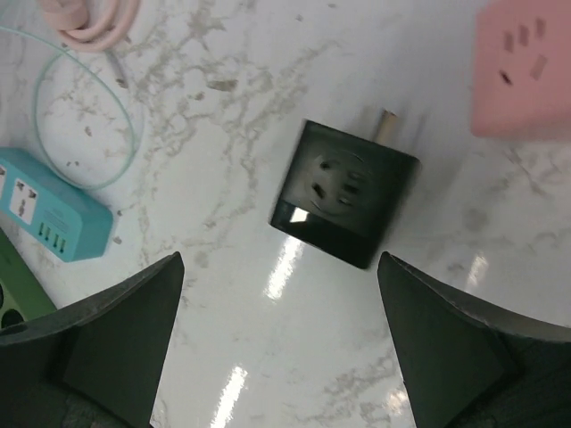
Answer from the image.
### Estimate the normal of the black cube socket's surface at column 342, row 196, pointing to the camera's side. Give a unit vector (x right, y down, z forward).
[-0.40, 0.06, -0.92]

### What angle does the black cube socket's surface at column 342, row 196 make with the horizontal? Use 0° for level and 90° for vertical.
1°

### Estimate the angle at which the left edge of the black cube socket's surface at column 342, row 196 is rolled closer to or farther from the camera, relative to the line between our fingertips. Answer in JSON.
{"direction": "farther", "degrees": 24}

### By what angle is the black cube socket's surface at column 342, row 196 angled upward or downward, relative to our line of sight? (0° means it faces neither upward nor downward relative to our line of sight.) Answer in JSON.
{"direction": "down", "degrees": 1}

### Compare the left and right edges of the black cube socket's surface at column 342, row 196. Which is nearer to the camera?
right

